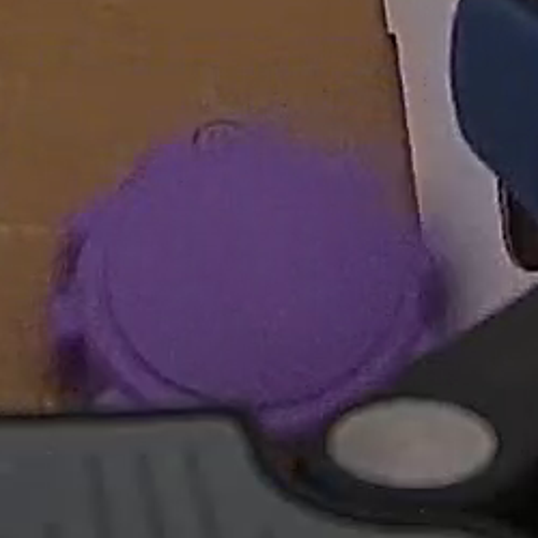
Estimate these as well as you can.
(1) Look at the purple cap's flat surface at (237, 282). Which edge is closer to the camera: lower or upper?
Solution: the lower edge
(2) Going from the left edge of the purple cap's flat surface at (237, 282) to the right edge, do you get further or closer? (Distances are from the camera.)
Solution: further
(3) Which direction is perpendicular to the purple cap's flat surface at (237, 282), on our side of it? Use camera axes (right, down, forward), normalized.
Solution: (0.19, -0.51, -0.84)
